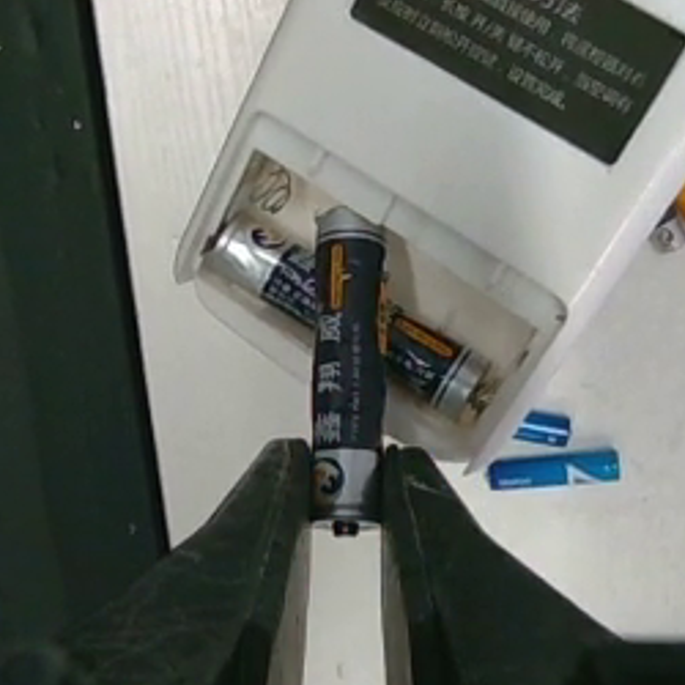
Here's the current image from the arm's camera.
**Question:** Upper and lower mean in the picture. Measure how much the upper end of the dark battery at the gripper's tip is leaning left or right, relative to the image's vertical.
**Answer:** 2° right

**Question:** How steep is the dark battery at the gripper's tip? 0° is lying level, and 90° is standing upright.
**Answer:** 19°

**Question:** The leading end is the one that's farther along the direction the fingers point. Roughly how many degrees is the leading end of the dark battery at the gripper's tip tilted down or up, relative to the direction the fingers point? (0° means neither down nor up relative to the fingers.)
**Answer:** 37° up

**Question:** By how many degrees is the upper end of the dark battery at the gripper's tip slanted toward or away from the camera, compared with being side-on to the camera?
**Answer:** 1° away from the camera

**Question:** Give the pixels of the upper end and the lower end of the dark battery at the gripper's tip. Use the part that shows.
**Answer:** [355, 209] and [343, 533]

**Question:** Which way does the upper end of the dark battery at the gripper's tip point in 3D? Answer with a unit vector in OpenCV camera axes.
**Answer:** [0.04, -1.00, 0.04]

